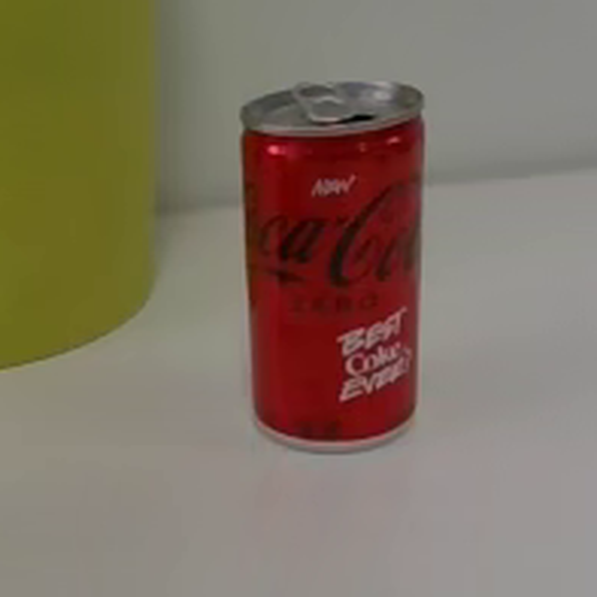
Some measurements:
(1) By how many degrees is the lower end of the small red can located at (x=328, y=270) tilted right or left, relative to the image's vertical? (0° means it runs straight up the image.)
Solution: 2° right
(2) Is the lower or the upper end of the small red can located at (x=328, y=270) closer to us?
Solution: the upper end
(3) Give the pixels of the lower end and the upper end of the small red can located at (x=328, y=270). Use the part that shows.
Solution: (x=333, y=449) and (x=322, y=84)
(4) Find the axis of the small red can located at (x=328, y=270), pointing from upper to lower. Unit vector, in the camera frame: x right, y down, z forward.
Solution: [0.05, 0.92, 0.39]
